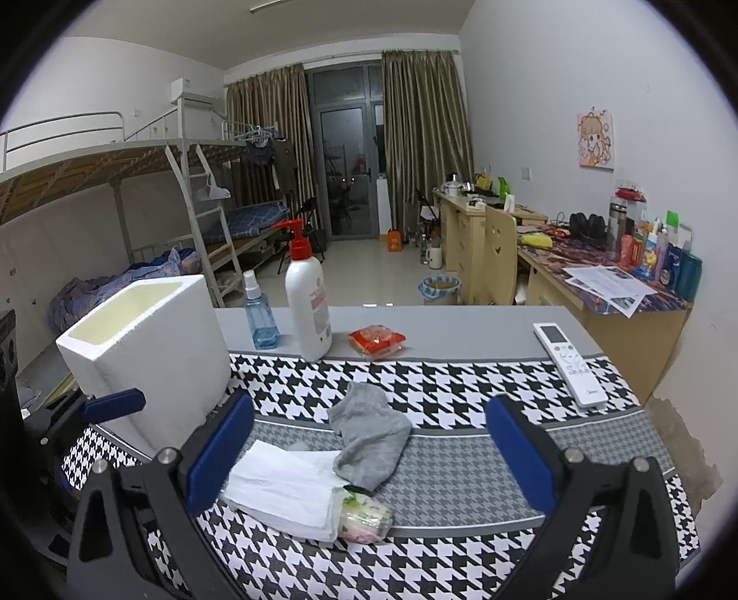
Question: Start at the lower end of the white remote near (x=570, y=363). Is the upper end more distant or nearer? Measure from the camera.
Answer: More distant

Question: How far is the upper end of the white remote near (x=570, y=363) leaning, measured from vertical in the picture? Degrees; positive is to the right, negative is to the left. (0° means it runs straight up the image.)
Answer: -33

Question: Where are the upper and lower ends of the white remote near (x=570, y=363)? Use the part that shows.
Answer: (x=539, y=319) and (x=597, y=409)

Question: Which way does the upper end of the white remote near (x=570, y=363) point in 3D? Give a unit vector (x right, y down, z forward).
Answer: (0.10, -0.45, 0.89)

